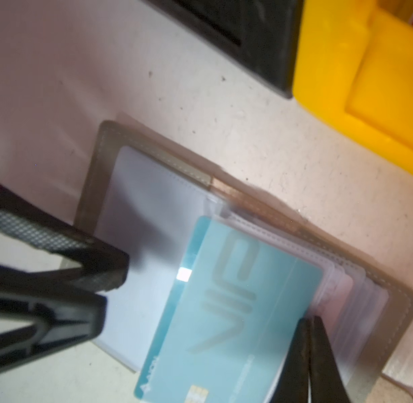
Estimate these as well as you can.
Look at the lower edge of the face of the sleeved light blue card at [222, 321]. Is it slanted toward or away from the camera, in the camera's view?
away
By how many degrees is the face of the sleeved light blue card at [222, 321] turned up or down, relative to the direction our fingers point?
19 deg up
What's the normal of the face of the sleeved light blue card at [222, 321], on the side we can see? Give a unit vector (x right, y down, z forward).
x=-0.43, y=0.14, z=-0.89
